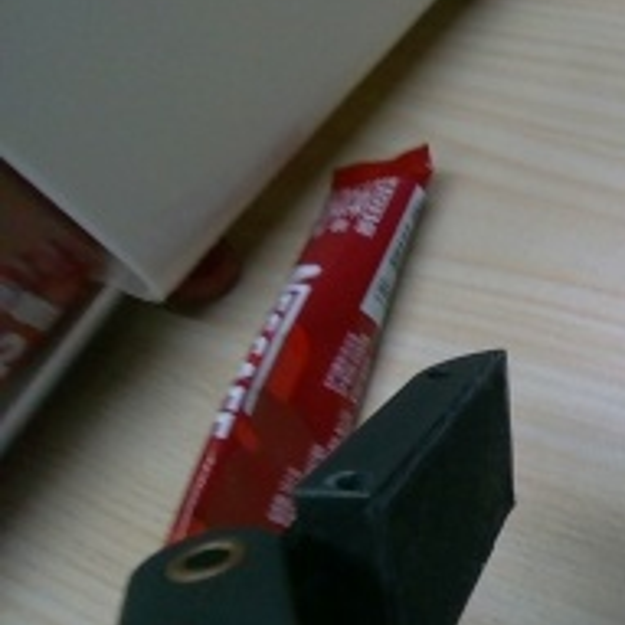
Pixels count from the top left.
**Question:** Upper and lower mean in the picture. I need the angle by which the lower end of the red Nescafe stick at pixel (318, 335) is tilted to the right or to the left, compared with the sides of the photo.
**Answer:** Left by 24°.

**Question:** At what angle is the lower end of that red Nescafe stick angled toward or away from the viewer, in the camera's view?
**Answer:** Toward by 36°.

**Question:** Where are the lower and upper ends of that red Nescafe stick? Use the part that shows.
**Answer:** (222, 553) and (406, 138)

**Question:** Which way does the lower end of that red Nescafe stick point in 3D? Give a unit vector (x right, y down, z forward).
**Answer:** (-0.32, 0.76, -0.56)

